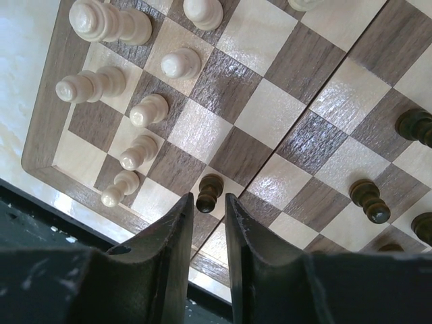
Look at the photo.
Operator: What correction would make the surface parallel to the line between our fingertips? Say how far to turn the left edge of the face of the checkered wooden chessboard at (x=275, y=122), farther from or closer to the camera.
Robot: turn it closer to the camera by 9°
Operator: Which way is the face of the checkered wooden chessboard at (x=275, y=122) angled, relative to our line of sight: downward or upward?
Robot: downward
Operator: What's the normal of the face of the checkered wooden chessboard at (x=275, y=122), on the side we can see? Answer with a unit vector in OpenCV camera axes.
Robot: x=-0.15, y=0.40, z=-0.90
